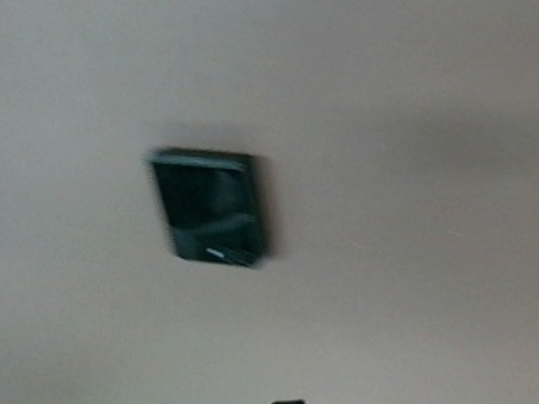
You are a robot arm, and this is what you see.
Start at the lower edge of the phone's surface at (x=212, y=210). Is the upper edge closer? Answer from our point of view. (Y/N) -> Y
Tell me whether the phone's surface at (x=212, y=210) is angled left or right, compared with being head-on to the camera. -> Left
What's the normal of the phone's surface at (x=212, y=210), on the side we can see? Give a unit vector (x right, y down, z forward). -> x=-0.49, y=0.45, z=-0.75
